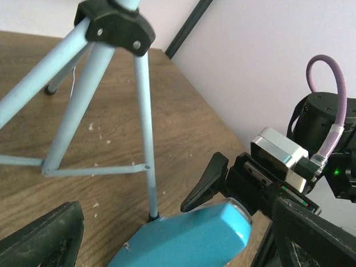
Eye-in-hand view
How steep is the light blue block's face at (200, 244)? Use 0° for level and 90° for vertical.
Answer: 77 degrees
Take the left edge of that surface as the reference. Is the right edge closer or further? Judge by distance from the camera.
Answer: closer
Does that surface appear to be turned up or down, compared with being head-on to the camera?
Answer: down
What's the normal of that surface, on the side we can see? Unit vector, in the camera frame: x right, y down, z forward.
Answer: (-0.33, 0.20, -0.92)
